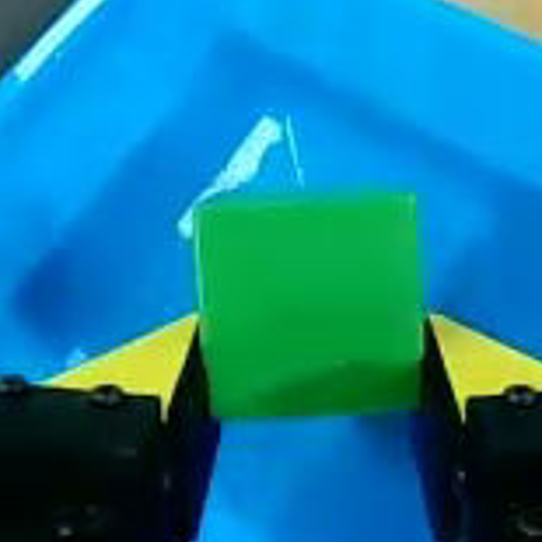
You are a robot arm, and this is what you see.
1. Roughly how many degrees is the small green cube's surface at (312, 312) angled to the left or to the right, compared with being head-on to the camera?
to the right by 3 degrees
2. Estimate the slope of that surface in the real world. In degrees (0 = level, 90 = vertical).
32 degrees
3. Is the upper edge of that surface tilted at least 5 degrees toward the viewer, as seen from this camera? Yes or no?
yes
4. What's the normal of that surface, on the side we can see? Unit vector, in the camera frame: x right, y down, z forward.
x=-0.01, y=0.21, z=-0.98
